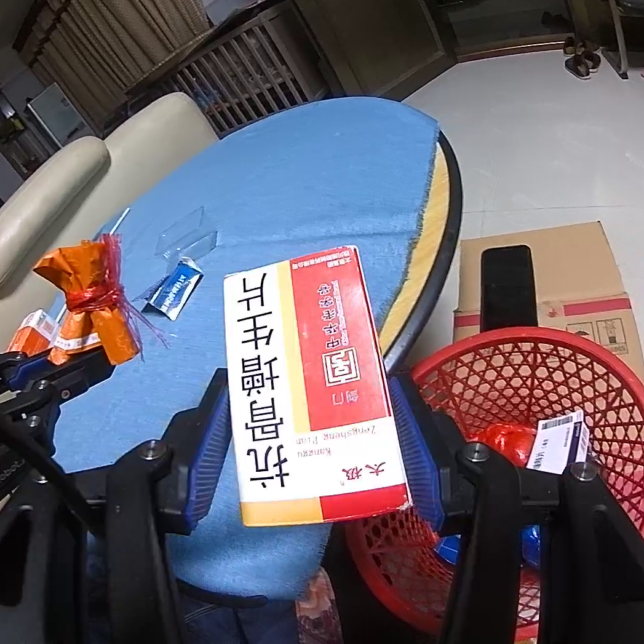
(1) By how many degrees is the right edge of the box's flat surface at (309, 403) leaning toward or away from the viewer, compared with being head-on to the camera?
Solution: 12 deg toward the viewer
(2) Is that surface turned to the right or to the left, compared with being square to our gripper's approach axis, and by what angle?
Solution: 16 deg to the left
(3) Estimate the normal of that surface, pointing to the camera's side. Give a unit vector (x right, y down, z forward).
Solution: (-0.17, -0.29, -0.94)
